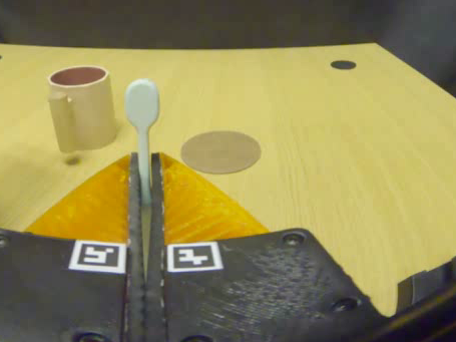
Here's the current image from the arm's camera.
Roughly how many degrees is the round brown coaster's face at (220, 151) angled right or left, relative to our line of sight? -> 0°.
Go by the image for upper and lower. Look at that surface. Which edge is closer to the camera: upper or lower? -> Lower.
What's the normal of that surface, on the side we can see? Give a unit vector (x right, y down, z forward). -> (0.02, -0.76, -0.65)
